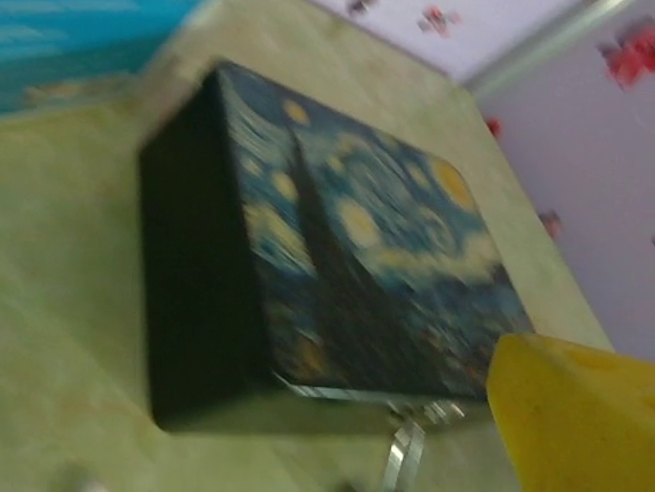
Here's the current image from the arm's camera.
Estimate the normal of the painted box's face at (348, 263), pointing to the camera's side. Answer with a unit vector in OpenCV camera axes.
x=0.71, y=-0.44, z=-0.56
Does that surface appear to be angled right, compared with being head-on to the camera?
Yes.
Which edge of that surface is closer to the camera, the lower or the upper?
Lower.
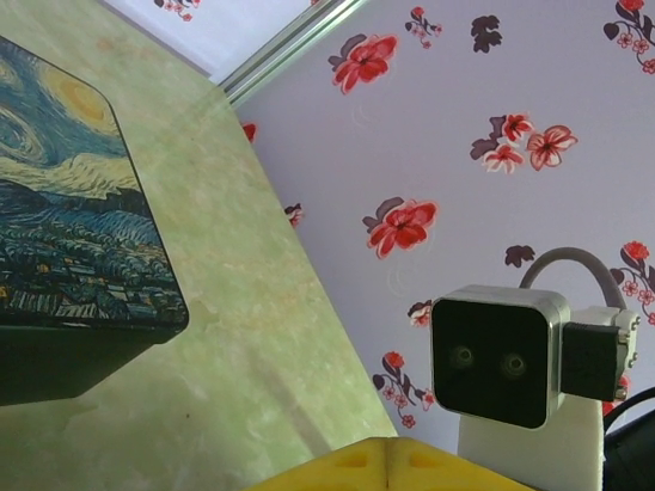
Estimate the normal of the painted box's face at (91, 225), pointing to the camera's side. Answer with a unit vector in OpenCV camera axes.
x=0.79, y=-0.53, z=-0.31
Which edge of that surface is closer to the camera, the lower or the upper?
Lower.
